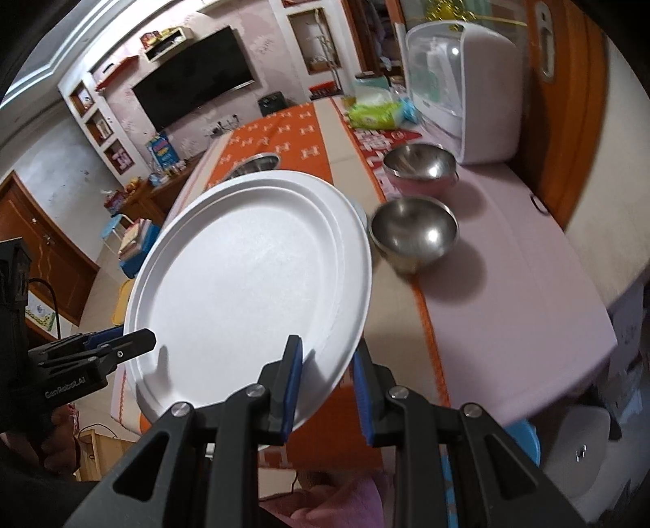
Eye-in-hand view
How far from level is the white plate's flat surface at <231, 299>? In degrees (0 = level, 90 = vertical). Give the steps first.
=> Normal (right, down, forward): [-0.33, -0.44, -0.84]
Up: [-0.25, -0.59, -0.76]
Result: 11°
